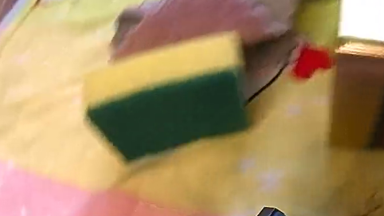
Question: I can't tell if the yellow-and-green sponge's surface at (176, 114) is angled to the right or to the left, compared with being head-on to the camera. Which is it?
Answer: To the right.

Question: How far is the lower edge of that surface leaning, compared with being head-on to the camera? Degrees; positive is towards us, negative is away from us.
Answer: -56

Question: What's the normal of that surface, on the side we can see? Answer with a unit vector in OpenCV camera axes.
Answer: [0.14, 0.82, -0.56]

